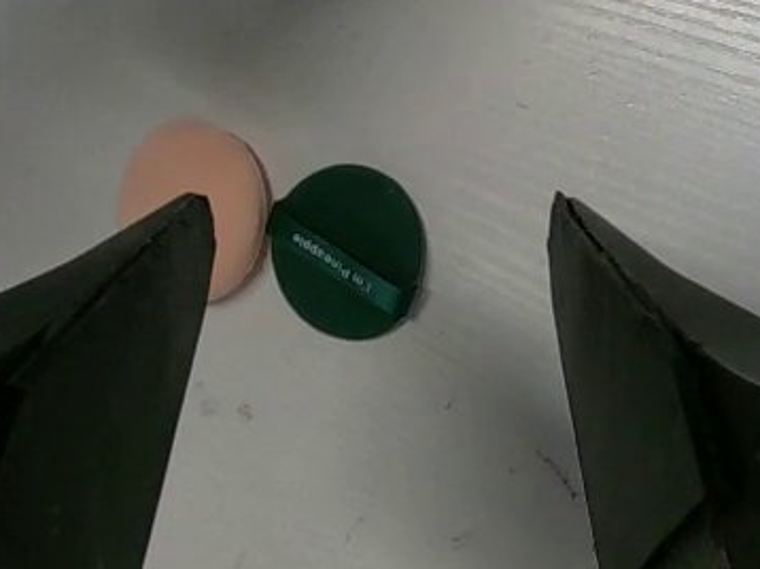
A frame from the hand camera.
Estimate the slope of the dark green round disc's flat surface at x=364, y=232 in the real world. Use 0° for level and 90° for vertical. 4°
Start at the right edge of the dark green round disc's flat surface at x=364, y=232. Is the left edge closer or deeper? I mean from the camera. Deeper
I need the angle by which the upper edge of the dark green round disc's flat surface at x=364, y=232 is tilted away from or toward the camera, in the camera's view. 1° toward
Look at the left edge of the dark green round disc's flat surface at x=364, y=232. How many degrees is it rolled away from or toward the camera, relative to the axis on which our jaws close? 23° away
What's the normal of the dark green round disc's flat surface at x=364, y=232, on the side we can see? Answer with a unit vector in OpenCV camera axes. [-0.43, 0.07, -0.90]
